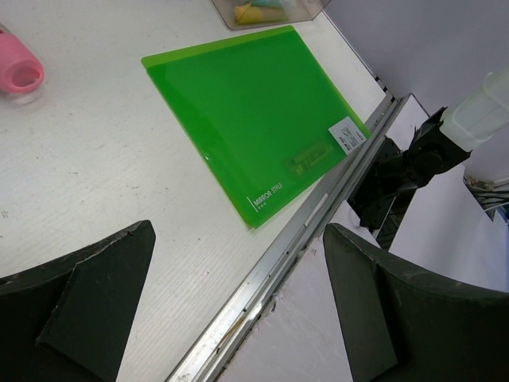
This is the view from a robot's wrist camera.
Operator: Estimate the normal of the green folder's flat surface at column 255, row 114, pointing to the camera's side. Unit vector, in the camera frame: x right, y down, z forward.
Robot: x=0.50, y=-0.34, z=-0.80
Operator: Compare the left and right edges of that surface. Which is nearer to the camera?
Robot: The left edge
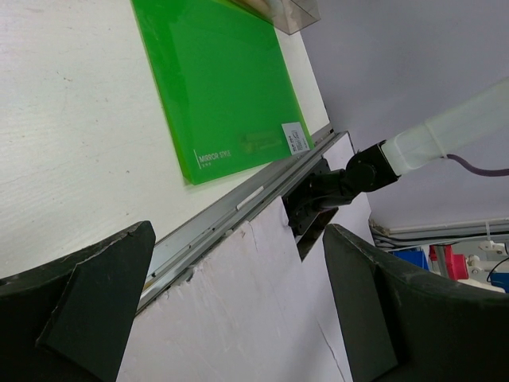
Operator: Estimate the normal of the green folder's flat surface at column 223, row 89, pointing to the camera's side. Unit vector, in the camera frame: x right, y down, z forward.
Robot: x=0.78, y=-0.21, z=-0.59
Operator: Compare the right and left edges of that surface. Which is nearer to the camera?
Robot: The left edge
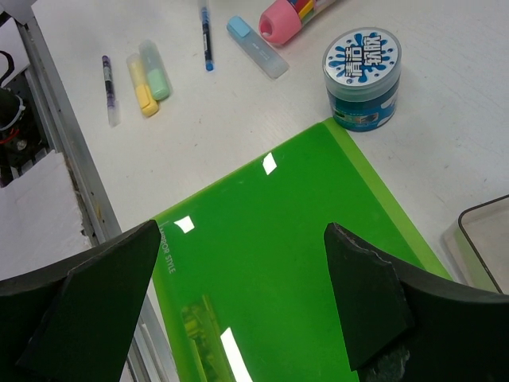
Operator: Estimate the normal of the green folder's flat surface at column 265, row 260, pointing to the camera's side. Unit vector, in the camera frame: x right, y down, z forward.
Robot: x=-0.32, y=-0.35, z=-0.88
